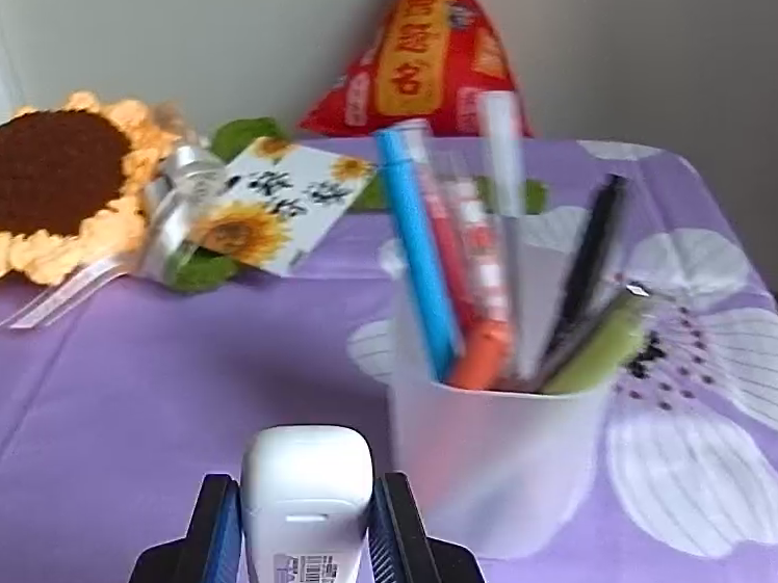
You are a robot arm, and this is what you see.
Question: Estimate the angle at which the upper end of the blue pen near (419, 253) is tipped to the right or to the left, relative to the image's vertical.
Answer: 14° to the left

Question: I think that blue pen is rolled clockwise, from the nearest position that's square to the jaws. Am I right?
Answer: no

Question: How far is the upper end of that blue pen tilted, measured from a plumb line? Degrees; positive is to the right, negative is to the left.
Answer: -14

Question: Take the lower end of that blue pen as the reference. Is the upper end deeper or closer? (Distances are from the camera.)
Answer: closer

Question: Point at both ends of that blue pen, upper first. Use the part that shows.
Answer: (386, 129) and (449, 378)

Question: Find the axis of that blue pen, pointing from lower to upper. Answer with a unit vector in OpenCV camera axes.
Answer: x=-0.25, y=-0.92, z=-0.31

